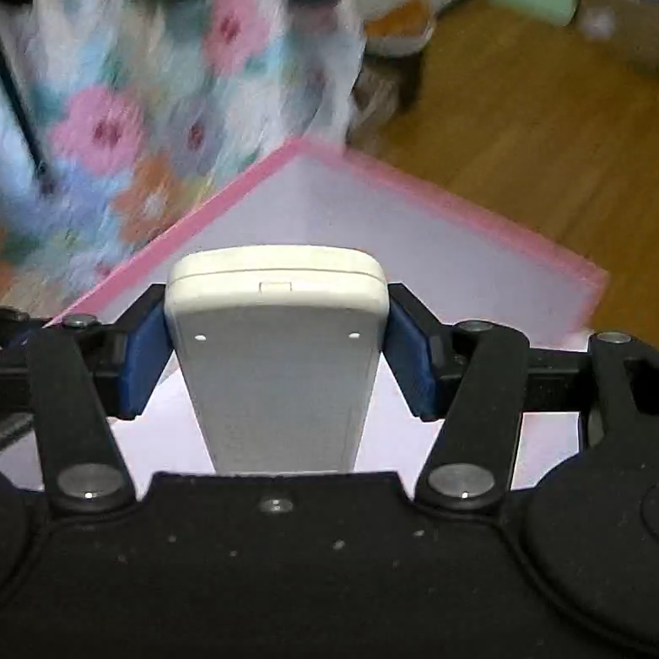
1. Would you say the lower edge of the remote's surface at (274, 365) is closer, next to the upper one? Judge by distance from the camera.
No
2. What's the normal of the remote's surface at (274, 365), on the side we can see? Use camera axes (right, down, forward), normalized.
x=0.06, y=0.75, z=-0.66
